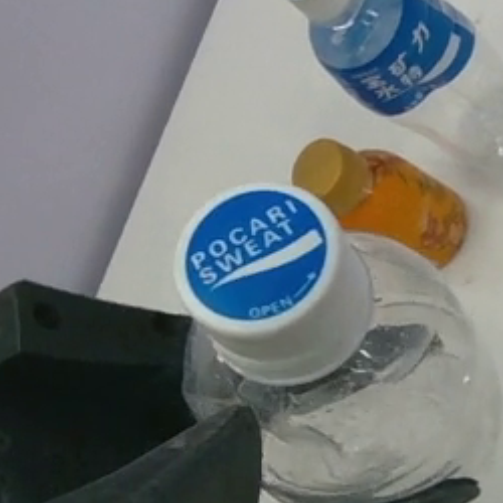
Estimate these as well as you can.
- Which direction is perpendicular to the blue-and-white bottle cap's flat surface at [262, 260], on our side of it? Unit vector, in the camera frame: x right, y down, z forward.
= [-0.26, -0.42, -0.87]
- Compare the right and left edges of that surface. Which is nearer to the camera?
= The right edge
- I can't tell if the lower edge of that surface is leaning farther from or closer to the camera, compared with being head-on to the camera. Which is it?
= Closer to the camera
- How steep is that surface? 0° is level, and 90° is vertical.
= 28°
